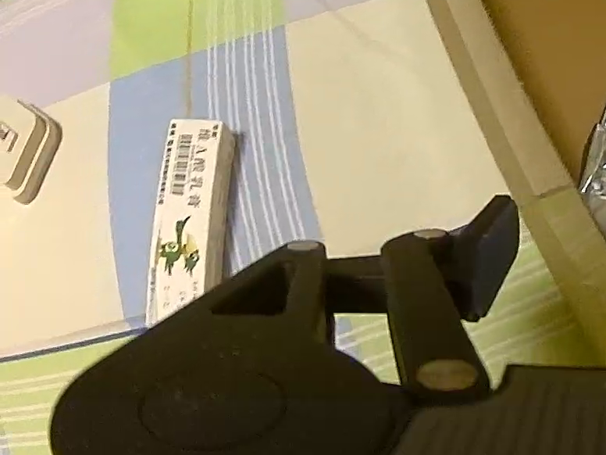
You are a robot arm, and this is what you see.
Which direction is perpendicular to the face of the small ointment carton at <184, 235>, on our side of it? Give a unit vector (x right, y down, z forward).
x=-0.23, y=-0.27, z=-0.93
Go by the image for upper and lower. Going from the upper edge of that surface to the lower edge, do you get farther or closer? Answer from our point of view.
closer
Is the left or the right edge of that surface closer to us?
right
